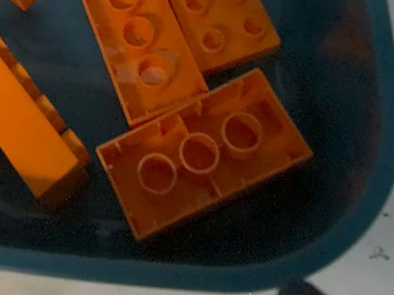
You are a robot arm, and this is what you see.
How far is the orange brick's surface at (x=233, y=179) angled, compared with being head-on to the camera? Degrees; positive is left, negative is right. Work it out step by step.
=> Normal (right, down, forward): (-0.06, -0.20, -0.98)
Result: 1
